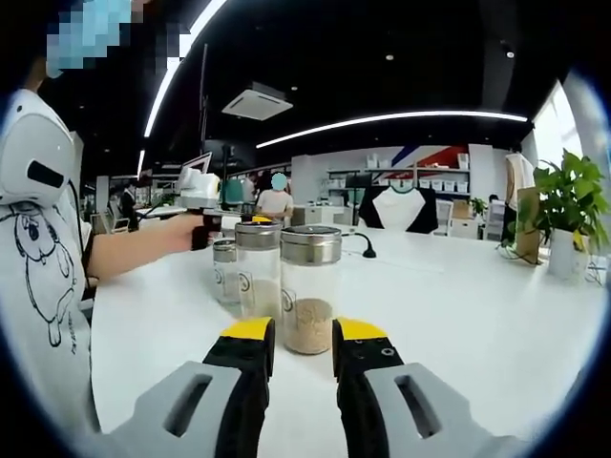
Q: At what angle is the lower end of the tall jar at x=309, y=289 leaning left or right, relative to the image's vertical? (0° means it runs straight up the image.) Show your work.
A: Ends: lower x=306, y=353; upper x=311, y=225
Result: 2° left
